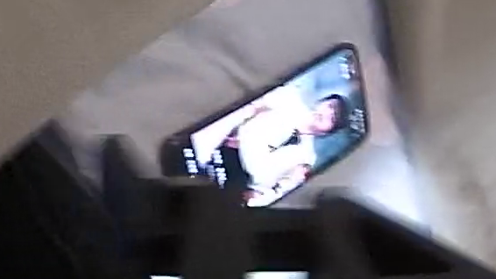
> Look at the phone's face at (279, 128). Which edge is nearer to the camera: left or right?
left
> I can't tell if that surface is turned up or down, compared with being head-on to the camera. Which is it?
down
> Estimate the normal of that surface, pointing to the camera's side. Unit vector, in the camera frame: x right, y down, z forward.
(0.62, 0.23, -0.75)
